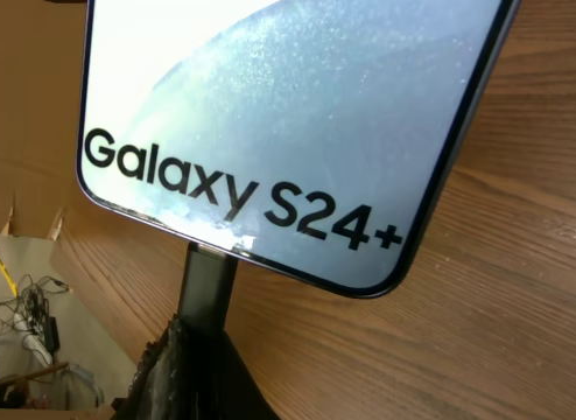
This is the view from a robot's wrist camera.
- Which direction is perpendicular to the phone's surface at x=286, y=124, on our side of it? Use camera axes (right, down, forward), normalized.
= (-0.06, 0.16, -0.98)
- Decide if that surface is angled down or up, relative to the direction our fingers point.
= Up.
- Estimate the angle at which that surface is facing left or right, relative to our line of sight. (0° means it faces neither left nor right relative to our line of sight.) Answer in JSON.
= {"direction": "left", "degrees": 4}
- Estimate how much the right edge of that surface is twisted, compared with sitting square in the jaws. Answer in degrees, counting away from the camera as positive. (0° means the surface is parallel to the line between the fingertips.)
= -15
